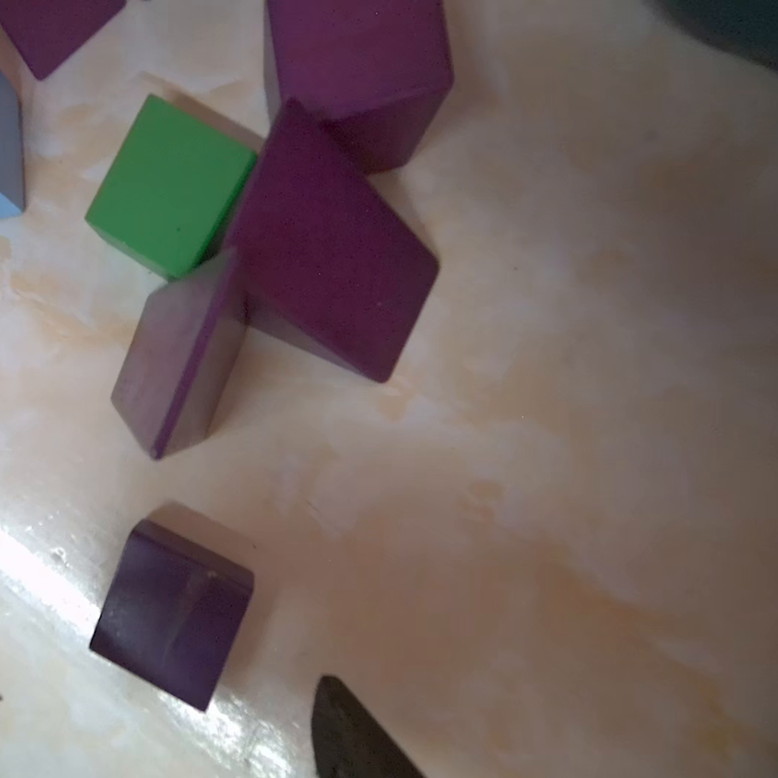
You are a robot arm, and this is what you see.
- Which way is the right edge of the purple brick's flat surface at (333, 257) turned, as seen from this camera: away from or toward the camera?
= away
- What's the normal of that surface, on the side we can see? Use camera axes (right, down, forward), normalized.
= [0.78, 0.31, -0.54]
